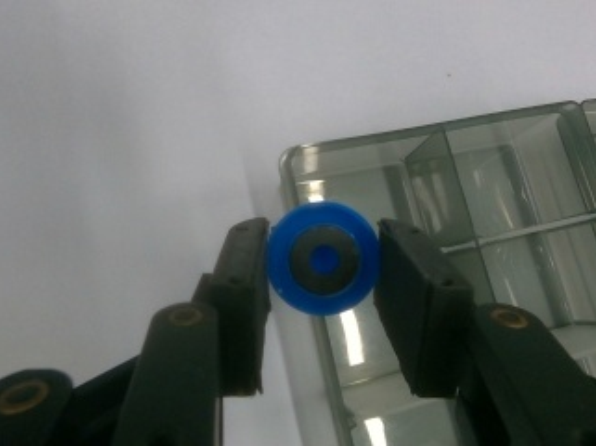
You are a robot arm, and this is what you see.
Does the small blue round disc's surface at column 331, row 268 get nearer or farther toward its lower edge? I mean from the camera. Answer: farther
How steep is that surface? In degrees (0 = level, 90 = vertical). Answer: 28°
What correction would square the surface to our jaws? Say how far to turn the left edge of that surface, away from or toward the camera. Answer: turn it 7° toward the camera
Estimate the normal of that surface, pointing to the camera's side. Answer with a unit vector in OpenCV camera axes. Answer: x=-0.09, y=0.23, z=-0.97
